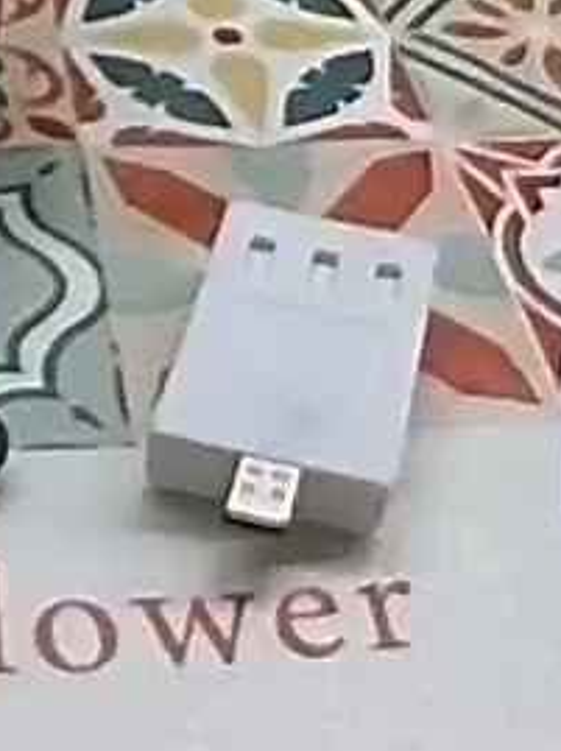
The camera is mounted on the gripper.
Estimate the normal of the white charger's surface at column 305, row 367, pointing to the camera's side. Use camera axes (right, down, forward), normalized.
[0.16, -0.71, -0.68]
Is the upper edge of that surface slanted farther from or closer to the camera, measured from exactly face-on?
Farther from the camera.
